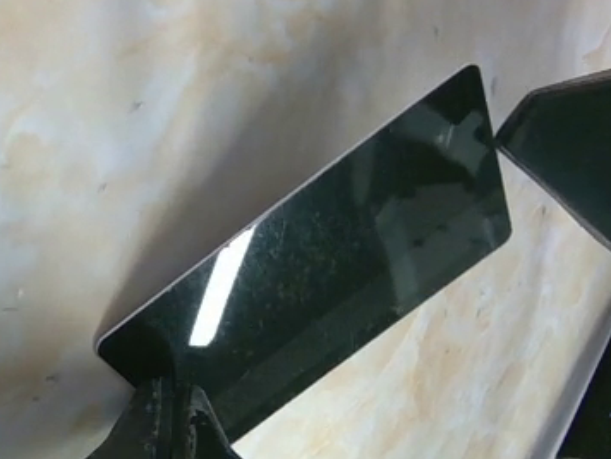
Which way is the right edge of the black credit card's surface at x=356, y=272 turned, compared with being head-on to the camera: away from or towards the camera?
Away from the camera.

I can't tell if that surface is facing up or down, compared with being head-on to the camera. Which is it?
Down.

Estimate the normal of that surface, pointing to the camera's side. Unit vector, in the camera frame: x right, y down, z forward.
x=0.47, y=0.27, z=-0.84

